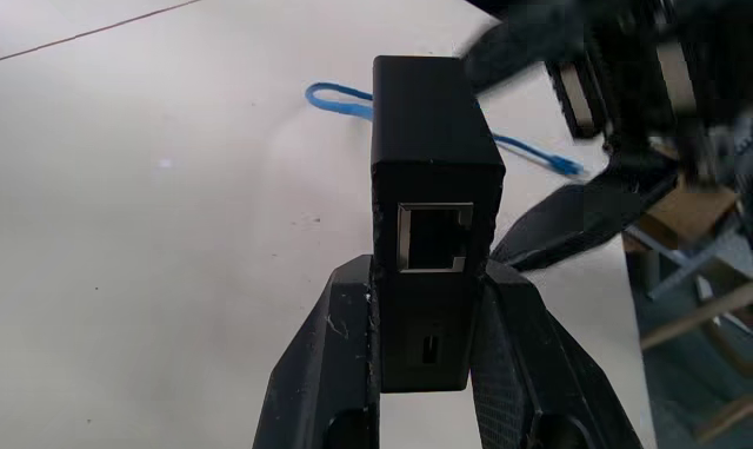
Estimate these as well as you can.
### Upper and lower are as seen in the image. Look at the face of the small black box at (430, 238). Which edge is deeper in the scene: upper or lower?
Lower.

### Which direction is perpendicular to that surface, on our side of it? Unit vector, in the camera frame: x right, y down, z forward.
[0.00, 0.46, -0.89]

